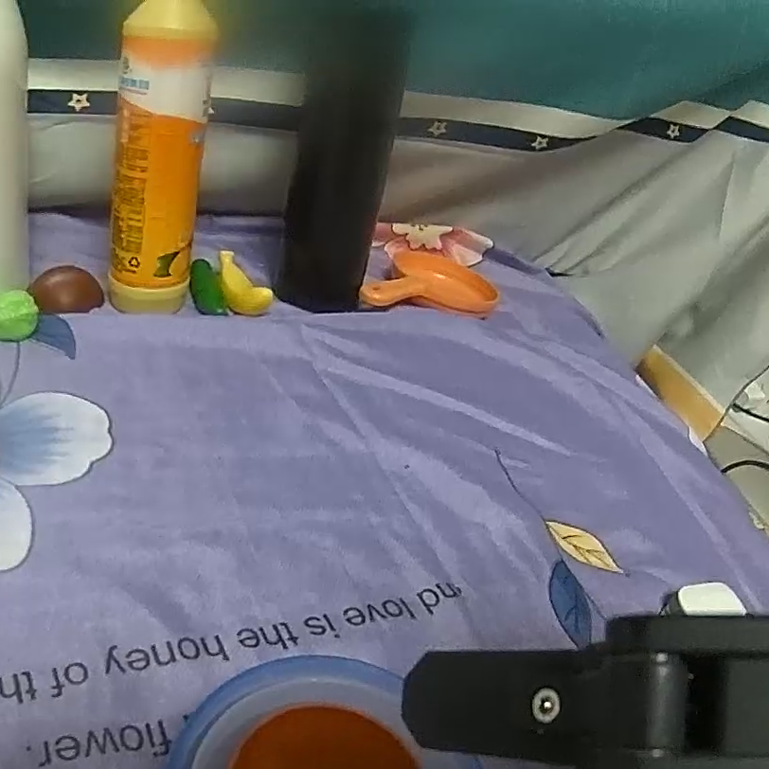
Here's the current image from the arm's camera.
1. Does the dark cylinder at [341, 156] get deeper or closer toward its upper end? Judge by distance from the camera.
Closer
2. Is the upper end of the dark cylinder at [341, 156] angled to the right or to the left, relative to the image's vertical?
Right
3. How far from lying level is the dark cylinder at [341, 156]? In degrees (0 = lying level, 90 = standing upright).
87°
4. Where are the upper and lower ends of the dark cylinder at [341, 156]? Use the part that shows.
[365, 4] and [314, 311]
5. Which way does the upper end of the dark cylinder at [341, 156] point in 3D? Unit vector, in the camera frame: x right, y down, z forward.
[0.25, -0.84, -0.48]
